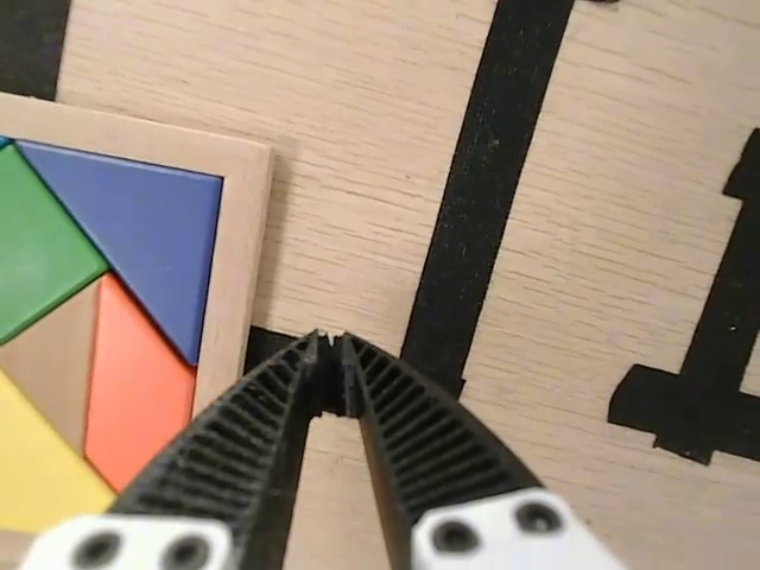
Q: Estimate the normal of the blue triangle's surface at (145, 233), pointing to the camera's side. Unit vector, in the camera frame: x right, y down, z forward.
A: x=0.08, y=0.18, z=-0.98
